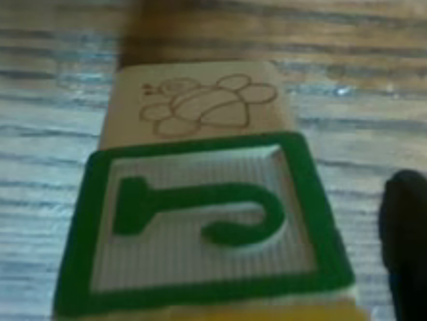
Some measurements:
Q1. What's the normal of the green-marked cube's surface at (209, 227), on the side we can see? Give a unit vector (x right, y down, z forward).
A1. [-0.08, -0.83, -0.55]

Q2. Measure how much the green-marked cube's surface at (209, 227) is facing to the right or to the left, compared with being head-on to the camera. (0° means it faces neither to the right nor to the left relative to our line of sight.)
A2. 7° to the left.

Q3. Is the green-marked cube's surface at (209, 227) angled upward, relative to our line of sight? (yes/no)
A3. Yes.

